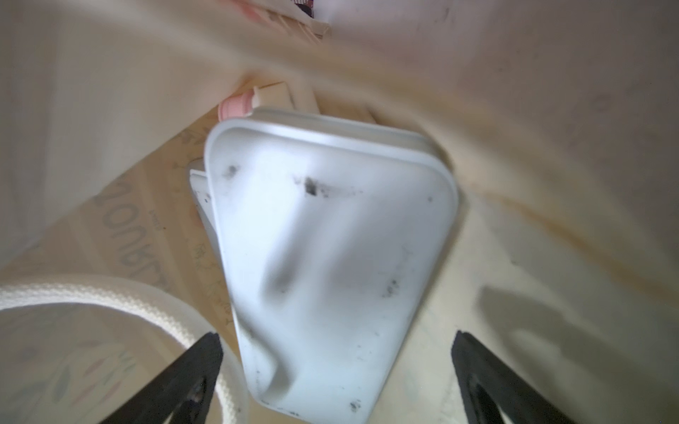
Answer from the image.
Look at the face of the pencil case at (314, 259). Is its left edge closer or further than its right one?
Further.
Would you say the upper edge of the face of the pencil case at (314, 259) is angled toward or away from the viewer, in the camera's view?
Toward.
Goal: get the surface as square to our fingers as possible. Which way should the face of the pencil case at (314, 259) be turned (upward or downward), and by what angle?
Turn it up by 3°.
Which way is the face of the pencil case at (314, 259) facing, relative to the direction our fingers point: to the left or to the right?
Left.
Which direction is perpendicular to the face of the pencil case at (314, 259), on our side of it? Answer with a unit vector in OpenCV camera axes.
x=-0.18, y=0.49, z=-0.85
